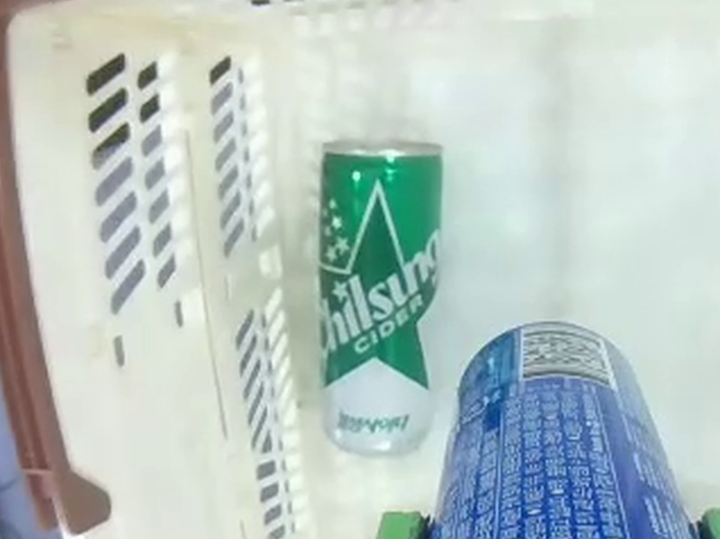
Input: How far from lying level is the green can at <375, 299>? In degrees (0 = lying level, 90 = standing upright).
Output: 2°
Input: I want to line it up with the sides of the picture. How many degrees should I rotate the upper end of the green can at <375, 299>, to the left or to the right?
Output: Turn it 1° left
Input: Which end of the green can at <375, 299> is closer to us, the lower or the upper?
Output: Upper
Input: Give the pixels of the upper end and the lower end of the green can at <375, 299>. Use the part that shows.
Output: <379, 144> and <374, 454>
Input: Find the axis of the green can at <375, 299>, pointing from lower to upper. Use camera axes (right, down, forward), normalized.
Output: (0.01, -0.98, -0.20)
